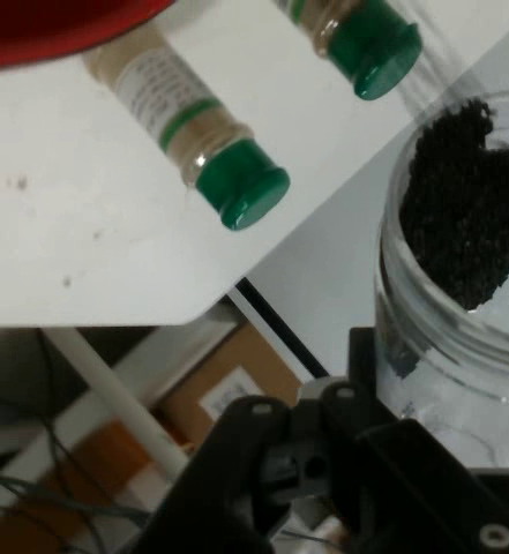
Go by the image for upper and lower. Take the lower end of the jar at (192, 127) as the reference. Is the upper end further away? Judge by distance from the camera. yes
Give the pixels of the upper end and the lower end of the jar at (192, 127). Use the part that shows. (110, 32) and (266, 213)
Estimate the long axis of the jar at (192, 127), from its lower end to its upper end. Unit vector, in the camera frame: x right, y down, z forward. [-0.62, -0.75, 0.23]
